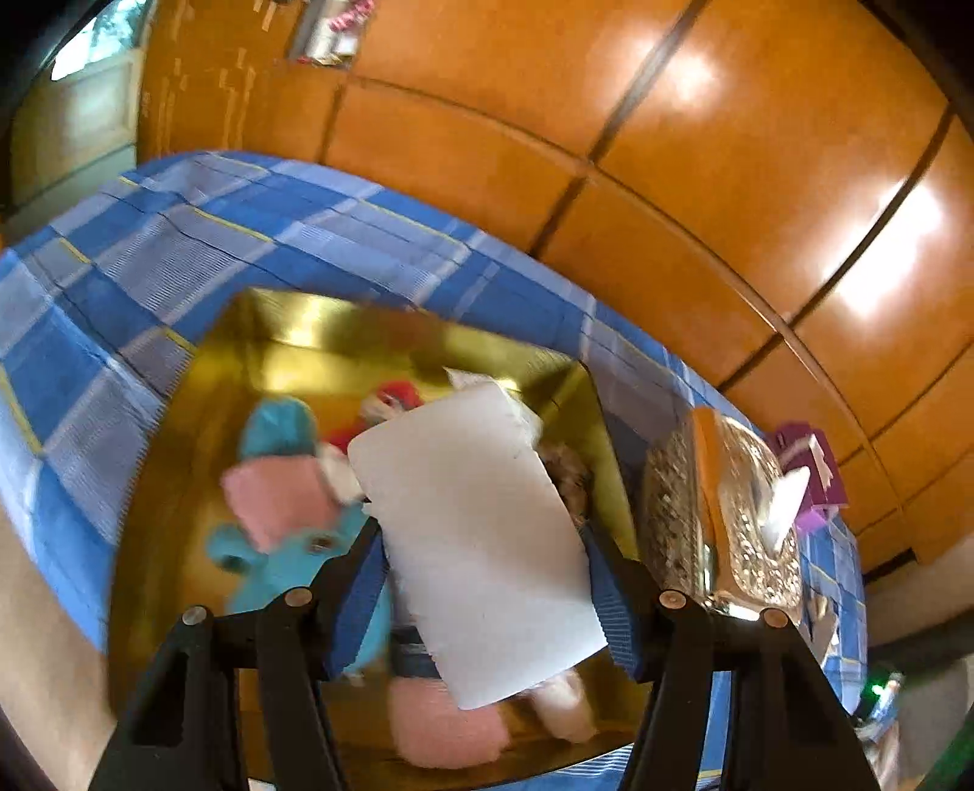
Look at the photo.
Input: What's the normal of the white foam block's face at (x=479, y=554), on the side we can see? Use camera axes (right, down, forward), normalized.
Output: (0.02, -0.44, -0.90)
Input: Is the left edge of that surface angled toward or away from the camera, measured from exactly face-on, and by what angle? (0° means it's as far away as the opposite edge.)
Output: 0 deg
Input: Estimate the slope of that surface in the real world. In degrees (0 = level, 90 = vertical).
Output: 25 deg
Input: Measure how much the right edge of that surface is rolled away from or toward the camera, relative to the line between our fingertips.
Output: 0 deg
